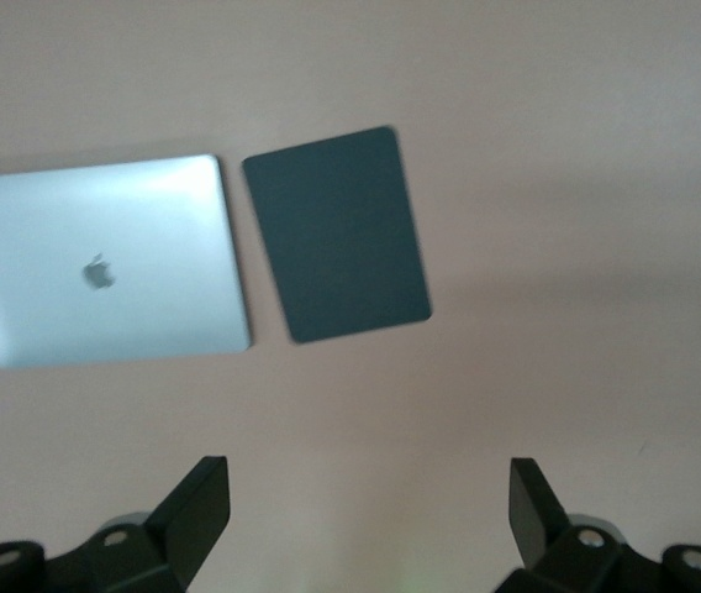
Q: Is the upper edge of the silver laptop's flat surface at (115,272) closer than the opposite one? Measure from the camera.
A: Yes.
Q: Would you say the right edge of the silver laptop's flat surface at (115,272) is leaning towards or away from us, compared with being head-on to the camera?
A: Towards.
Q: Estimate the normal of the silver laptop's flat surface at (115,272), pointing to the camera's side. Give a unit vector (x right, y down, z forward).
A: x=-0.12, y=0.27, z=-0.96
